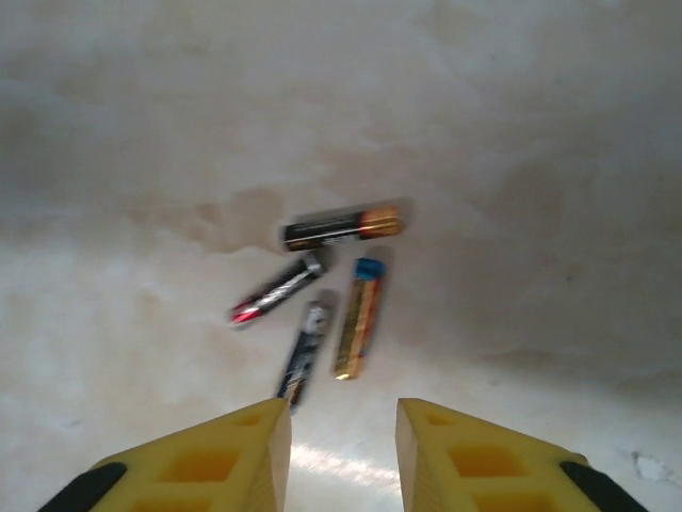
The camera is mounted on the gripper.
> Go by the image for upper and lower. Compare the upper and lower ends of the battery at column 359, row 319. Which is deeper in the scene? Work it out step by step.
Ends: upper column 373, row 259; lower column 345, row 380
Axis, lower to upper (right, down, forward): x=0.21, y=-0.97, z=-0.09
Result: lower
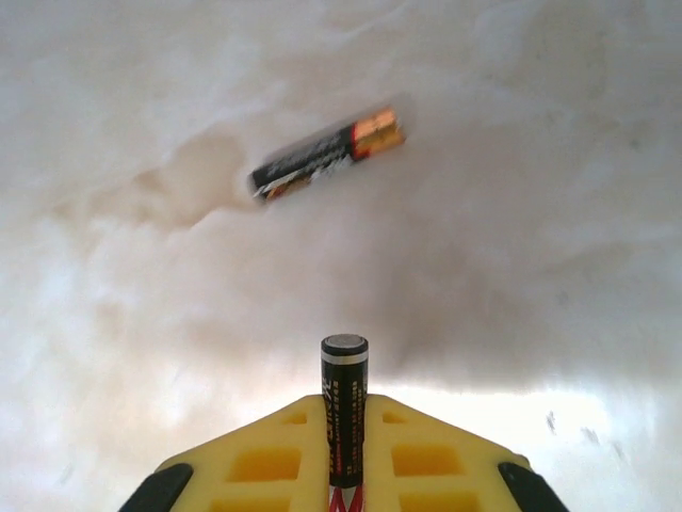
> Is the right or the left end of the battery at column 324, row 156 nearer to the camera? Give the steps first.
Ends: right column 399, row 121; left column 252, row 191
Axis, left to right (right, down, forward): x=0.89, y=-0.35, z=-0.30
Result: right
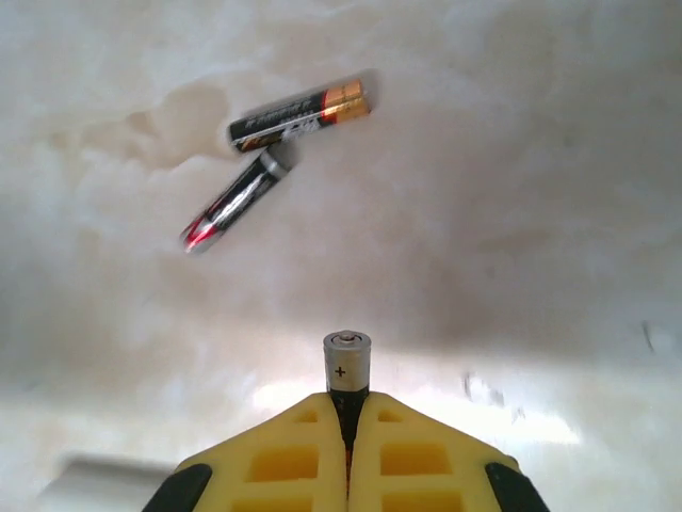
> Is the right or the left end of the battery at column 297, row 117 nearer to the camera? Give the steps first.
Ends: right column 366, row 94; left column 229, row 139
Axis, left to right (right, down, forward): x=0.94, y=-0.20, z=-0.29
Result: right
